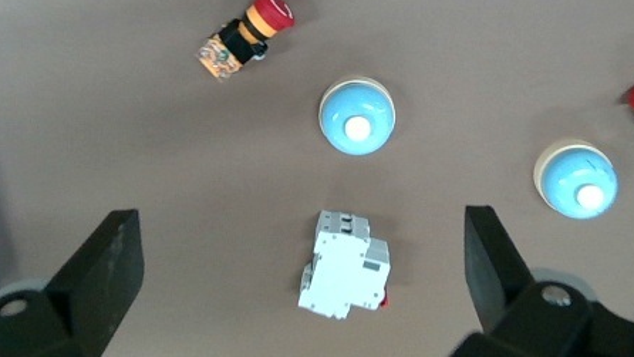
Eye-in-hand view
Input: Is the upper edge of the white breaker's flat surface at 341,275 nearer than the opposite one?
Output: yes
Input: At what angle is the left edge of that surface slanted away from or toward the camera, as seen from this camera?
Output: away by 1°
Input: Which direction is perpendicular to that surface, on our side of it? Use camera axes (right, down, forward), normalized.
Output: x=-0.06, y=0.41, z=-0.91
